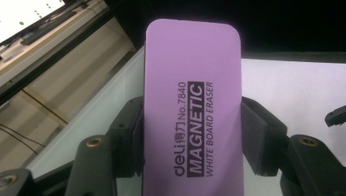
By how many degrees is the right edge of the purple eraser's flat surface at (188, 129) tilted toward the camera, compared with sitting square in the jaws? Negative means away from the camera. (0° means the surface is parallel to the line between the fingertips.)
-6
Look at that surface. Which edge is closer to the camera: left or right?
The left edge
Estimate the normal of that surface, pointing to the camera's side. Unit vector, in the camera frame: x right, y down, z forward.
x=0.10, y=-0.09, z=-0.99
